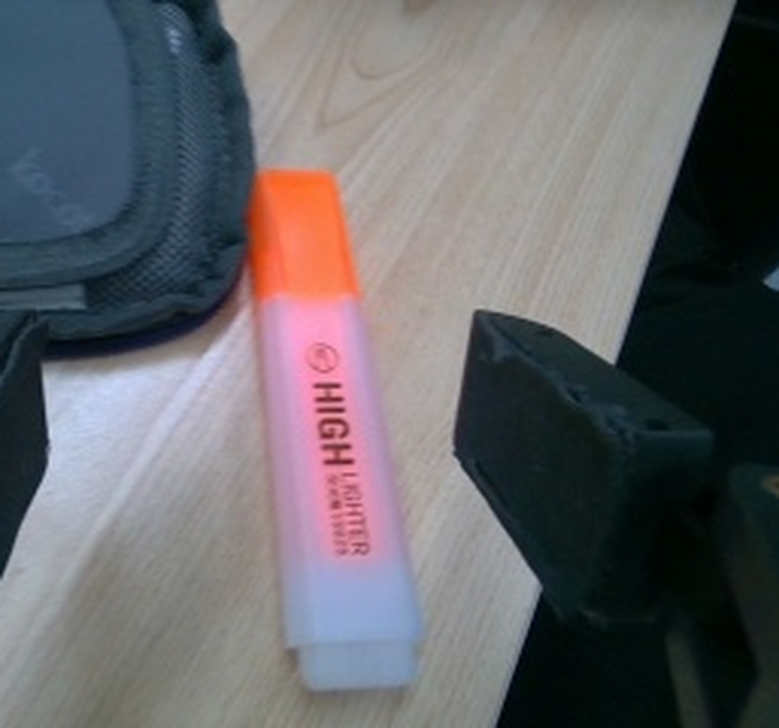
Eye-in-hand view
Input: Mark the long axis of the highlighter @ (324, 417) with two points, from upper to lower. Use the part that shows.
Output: (286, 167) and (363, 687)
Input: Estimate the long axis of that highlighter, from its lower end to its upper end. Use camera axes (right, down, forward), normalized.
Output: (-0.18, -0.90, 0.39)
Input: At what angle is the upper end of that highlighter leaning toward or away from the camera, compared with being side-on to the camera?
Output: 23 degrees away from the camera
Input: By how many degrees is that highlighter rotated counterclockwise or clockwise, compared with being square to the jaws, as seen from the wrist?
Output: 5 degrees counterclockwise
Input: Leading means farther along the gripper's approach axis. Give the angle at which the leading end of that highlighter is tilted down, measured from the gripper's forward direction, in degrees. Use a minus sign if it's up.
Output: -47
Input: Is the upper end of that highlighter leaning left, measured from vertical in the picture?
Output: yes
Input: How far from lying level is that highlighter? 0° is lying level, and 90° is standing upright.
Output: 2 degrees
